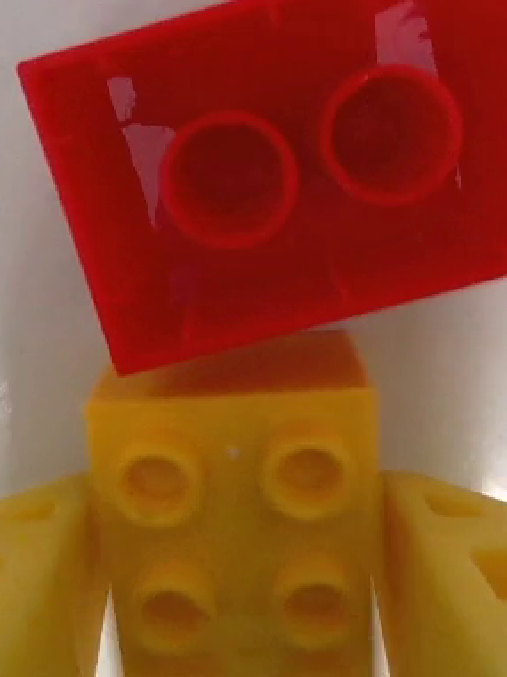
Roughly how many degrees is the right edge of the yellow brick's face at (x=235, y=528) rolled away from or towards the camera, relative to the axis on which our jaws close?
0°

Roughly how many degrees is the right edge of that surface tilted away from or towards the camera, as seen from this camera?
0°

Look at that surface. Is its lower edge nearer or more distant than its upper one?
more distant

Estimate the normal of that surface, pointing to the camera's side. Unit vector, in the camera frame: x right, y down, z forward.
[0.02, 0.30, -0.95]

